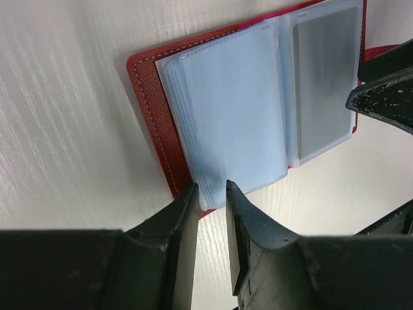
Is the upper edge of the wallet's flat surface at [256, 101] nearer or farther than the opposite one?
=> nearer
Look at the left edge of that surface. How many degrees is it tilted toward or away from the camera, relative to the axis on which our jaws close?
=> 28° toward
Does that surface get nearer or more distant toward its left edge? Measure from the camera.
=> nearer
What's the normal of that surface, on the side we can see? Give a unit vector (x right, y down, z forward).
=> [0.44, 0.37, -0.82]
